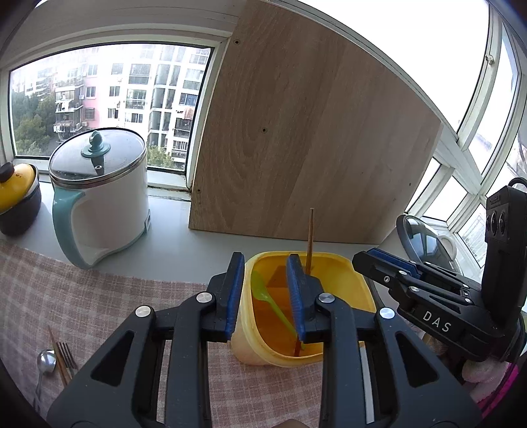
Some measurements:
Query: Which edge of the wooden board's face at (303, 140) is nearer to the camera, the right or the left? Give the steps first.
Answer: Normal (right, down, forward): [0.21, 0.57, -0.80]
Result: The left edge.
